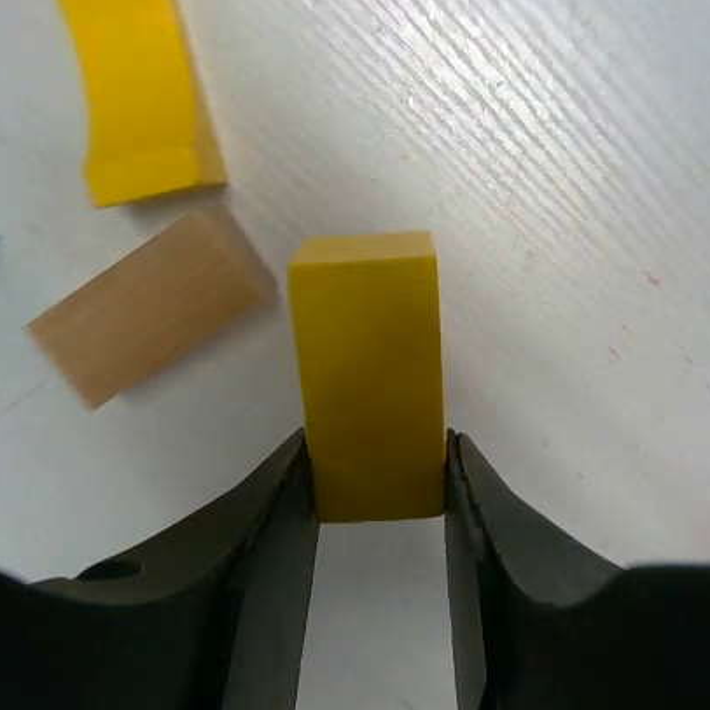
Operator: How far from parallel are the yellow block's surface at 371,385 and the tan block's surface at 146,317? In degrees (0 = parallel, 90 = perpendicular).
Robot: 5°
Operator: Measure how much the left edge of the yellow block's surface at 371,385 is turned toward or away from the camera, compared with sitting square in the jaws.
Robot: toward by 5°
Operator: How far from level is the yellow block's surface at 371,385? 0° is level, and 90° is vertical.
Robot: 4°
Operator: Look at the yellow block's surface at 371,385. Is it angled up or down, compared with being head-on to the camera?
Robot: down
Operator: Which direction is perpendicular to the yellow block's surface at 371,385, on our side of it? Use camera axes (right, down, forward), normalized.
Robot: x=0.00, y=0.30, z=-0.95
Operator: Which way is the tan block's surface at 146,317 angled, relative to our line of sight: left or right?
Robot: left
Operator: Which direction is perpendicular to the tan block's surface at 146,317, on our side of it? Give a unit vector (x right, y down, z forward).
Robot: x=-0.08, y=0.24, z=-0.97
